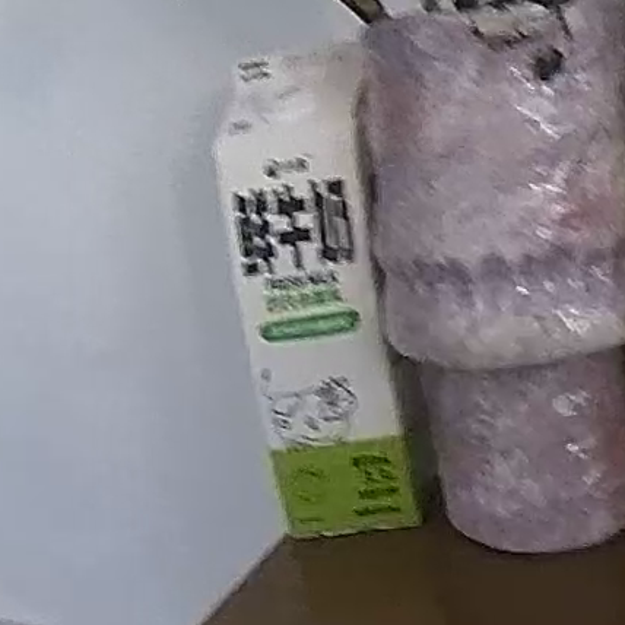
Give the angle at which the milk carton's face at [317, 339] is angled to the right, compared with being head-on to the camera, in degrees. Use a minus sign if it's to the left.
-16
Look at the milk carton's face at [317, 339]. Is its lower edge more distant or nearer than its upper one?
more distant
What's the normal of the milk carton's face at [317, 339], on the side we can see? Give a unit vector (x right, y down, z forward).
[-0.27, 0.25, -0.93]
